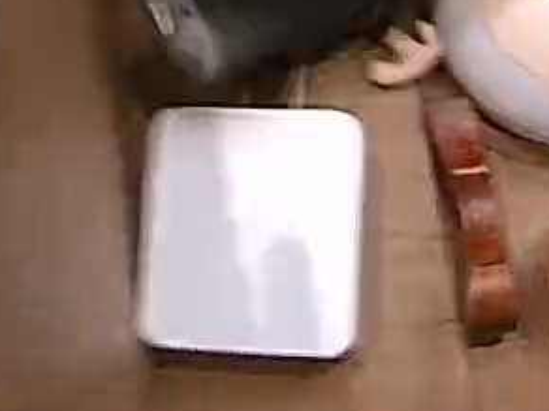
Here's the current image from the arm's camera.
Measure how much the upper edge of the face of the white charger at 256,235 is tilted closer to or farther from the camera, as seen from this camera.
Farther by 5 degrees
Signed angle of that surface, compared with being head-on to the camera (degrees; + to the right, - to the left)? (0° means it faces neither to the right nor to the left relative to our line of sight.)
-7
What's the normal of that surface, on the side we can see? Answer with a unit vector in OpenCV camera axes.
x=-0.10, y=-0.12, z=-0.99
